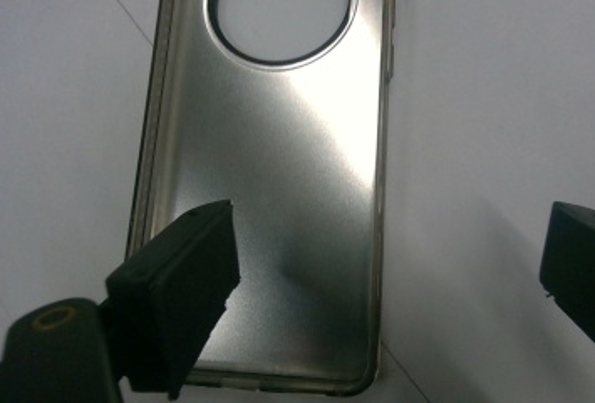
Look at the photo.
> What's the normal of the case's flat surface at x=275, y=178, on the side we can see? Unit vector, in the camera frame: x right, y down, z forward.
[-0.22, -0.17, -0.96]
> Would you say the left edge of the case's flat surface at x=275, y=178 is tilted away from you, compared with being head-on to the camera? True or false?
True
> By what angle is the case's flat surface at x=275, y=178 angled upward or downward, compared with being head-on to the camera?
Up by 14°
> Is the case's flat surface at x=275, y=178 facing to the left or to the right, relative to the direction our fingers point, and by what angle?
Left by 5°
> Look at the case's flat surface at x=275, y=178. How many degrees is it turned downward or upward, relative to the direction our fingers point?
Up by 27°
